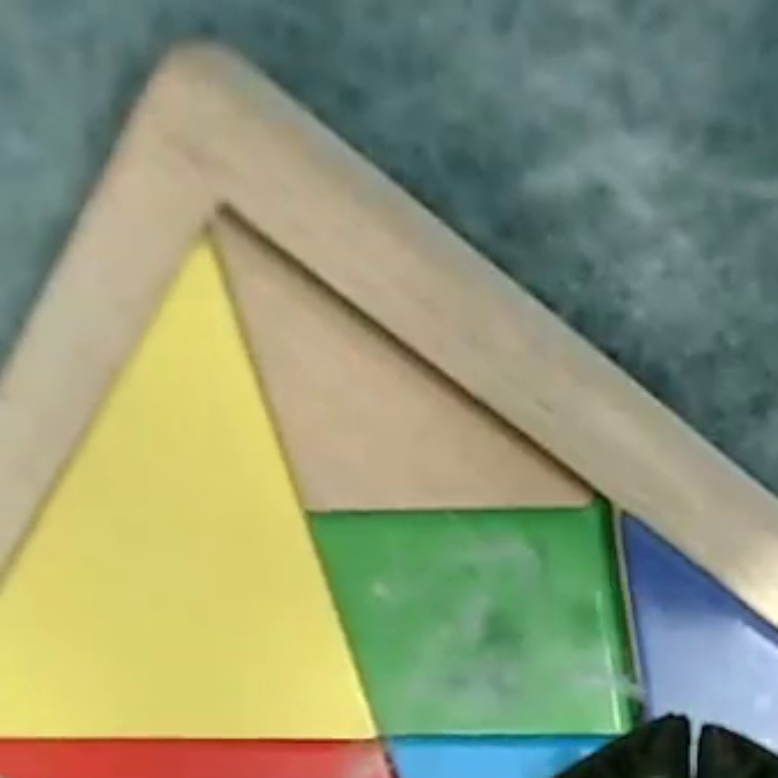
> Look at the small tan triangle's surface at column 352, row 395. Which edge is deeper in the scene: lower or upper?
lower
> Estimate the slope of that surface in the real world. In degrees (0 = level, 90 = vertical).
3°
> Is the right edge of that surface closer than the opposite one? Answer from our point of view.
yes
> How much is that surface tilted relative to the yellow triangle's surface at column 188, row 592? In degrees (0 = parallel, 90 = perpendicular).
7°
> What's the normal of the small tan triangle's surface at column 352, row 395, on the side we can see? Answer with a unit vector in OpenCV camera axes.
[-0.33, 0.46, -0.83]
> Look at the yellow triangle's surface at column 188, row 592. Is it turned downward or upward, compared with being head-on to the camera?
down
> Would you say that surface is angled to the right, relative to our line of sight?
no
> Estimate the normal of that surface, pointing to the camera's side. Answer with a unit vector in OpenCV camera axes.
[-0.26, 0.39, -0.89]
